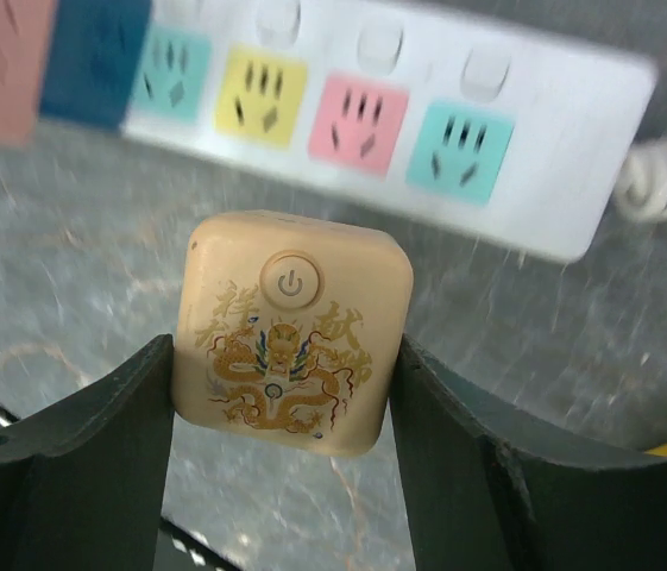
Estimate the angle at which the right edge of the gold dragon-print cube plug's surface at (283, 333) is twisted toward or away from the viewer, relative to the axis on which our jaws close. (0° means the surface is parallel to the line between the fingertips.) 3 degrees toward.
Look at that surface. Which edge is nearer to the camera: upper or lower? Upper.
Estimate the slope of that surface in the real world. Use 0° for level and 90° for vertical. 6 degrees.
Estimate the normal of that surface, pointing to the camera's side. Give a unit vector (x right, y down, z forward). [0.03, 0.15, -0.99]
